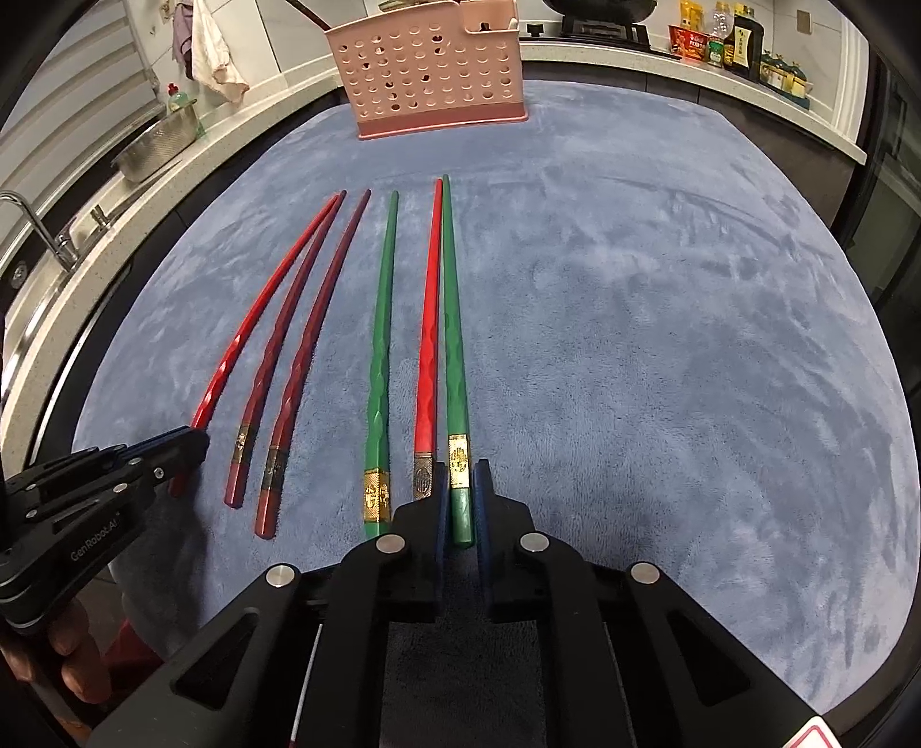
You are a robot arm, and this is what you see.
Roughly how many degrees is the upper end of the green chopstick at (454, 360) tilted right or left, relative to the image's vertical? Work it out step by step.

Ends: upper (445, 175); lower (464, 547)
Result: 3 deg left

